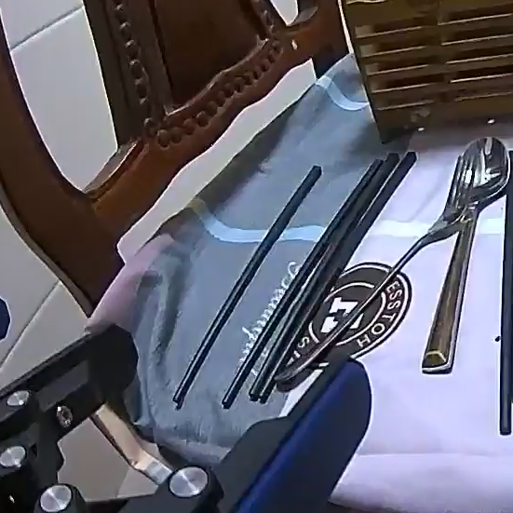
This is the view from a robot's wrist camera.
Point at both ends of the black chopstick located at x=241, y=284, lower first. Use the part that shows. x=174, y=405 and x=320, y=167
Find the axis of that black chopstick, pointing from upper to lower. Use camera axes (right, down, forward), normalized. [-0.46, 0.65, -0.61]
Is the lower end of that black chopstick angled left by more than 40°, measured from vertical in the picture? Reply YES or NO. NO
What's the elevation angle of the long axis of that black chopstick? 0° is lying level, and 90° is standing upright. 1°
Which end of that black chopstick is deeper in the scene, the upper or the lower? the upper end
